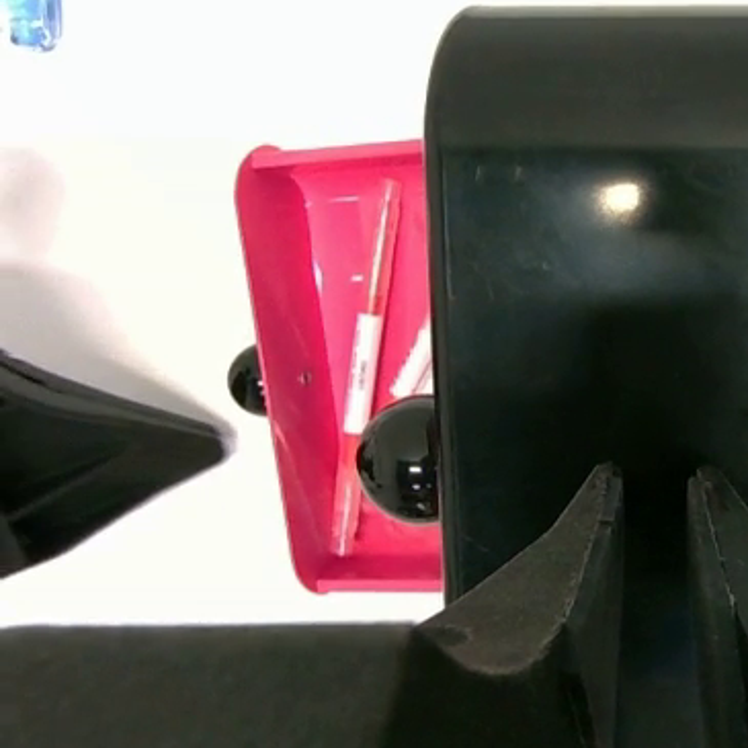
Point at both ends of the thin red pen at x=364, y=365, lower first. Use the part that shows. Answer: x=335, y=554 and x=395, y=181
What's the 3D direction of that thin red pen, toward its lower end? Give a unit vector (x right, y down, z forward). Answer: [-0.15, 0.97, 0.19]
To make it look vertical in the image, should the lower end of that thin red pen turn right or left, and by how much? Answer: turn it 9 degrees right
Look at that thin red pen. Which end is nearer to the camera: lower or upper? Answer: the upper end
